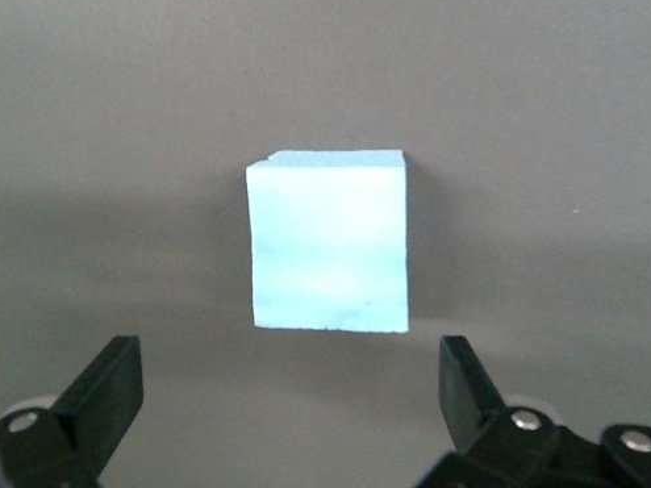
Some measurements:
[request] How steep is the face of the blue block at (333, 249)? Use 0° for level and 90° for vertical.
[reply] 3°.
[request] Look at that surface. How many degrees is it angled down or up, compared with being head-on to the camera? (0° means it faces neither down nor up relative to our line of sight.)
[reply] 16° down.
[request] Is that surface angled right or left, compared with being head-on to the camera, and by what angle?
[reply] 8° left.
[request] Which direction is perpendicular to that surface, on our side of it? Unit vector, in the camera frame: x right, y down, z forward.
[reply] (-0.14, 0.27, -0.95)
